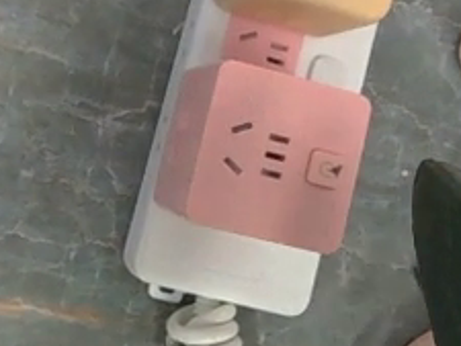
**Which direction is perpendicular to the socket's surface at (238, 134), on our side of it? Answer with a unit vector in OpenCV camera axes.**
(0.28, 0.06, -0.96)

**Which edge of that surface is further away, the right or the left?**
The right edge.

